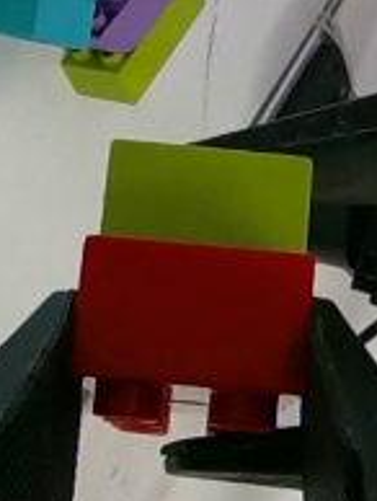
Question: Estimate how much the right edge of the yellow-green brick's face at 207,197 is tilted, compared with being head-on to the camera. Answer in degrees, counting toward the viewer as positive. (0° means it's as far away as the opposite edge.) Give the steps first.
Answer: Normal (right, down, forward): [-0.03, -0.19, -0.98]
Result: 1

